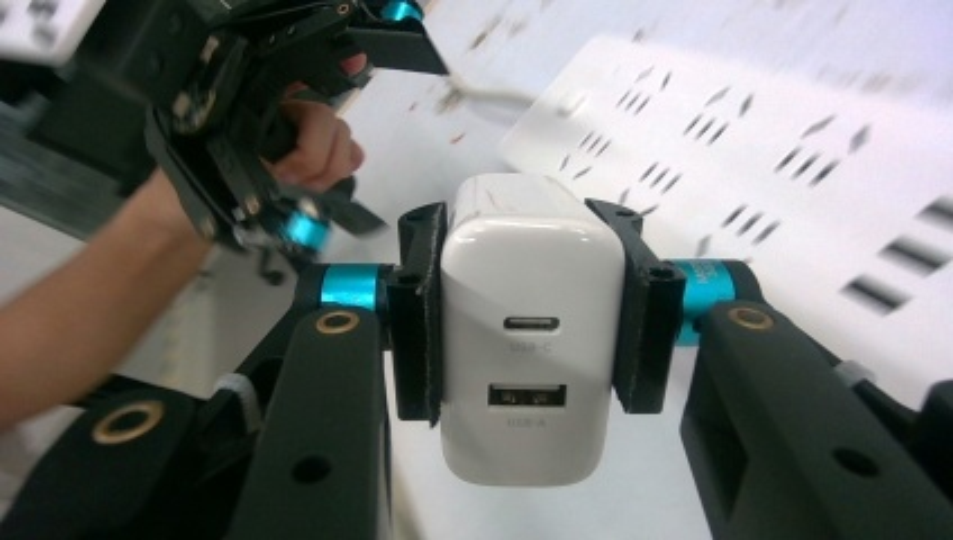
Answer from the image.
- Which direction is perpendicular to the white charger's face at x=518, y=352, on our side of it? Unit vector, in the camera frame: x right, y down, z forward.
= (-0.05, 0.29, -0.96)
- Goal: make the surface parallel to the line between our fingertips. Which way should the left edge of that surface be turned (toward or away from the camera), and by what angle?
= Turn it 3 degrees toward the camera
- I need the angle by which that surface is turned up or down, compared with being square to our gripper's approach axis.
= 1 degree up
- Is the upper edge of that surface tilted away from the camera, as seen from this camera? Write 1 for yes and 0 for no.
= 0
